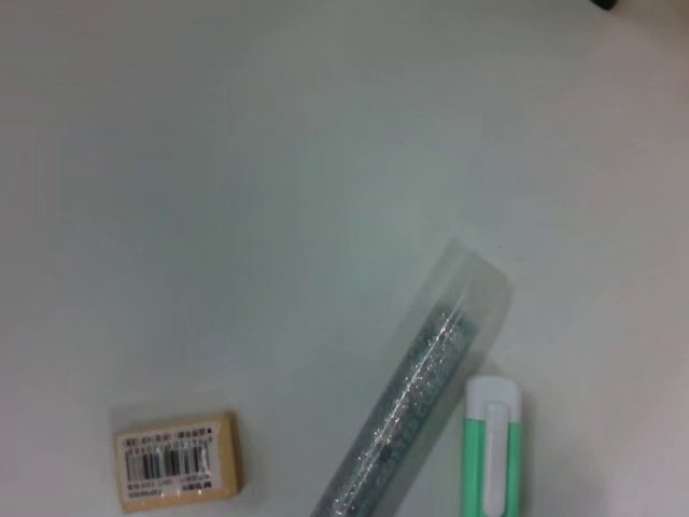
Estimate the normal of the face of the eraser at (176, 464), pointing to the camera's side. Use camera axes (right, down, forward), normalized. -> (-0.02, -0.17, -0.98)
